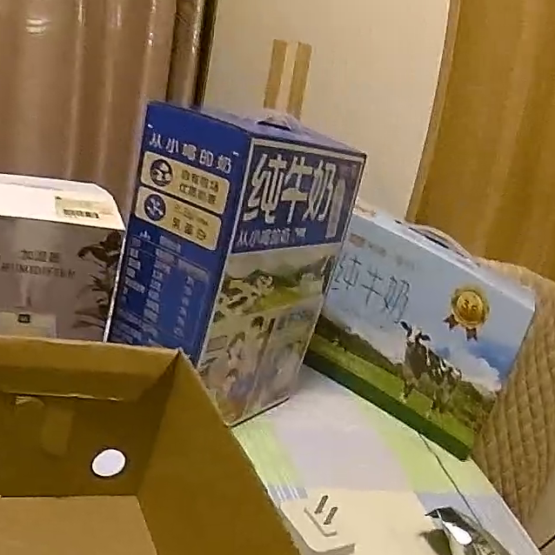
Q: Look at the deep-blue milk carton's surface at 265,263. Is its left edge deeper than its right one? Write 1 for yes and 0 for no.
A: 0
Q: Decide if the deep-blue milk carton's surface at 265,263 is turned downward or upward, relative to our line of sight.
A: down
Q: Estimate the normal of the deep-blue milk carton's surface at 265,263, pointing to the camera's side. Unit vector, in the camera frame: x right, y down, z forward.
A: x=0.82, y=0.39, z=-0.42
